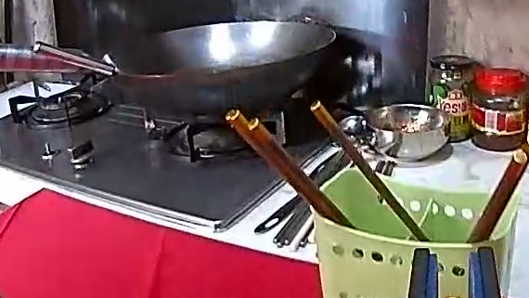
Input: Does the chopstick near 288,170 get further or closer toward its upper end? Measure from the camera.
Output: closer
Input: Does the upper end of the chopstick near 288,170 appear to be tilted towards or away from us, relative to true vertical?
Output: towards
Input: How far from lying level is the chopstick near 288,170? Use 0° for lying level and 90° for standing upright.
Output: 53°
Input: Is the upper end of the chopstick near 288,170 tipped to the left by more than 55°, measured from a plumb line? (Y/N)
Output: N
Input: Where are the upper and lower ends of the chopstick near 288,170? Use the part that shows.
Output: 230,109 and 348,229
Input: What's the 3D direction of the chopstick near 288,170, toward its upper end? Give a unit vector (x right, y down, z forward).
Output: (-0.58, -0.58, -0.58)
